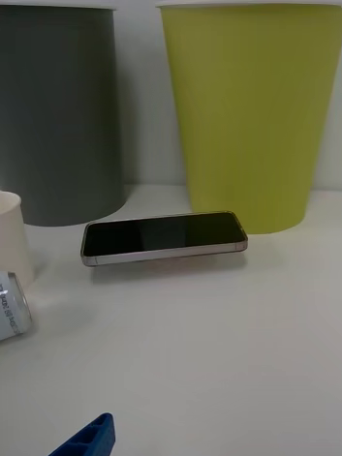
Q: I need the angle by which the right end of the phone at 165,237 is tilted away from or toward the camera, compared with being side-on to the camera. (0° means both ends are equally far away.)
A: 2° away from the camera
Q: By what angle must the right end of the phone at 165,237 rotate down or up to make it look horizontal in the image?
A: Turn it 6° down
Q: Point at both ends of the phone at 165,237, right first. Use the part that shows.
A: 246,229 and 79,246
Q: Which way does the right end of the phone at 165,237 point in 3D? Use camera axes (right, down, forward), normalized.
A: x=0.99, y=-0.11, z=0.05
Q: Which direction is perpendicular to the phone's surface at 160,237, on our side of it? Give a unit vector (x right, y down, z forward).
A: x=-0.08, y=-0.90, z=-0.43
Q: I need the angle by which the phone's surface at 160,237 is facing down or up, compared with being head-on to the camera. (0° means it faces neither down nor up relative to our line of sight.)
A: 63° up
